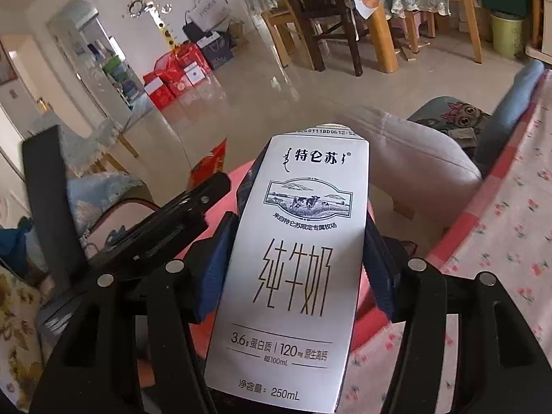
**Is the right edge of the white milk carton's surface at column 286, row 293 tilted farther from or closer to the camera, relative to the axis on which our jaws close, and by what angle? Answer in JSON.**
{"direction": "closer", "degrees": 3}

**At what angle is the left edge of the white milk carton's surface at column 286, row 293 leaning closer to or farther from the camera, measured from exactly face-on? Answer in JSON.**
{"direction": "farther", "degrees": 6}

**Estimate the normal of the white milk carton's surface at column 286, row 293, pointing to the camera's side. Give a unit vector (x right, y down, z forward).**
x=-0.13, y=-0.40, z=-0.91

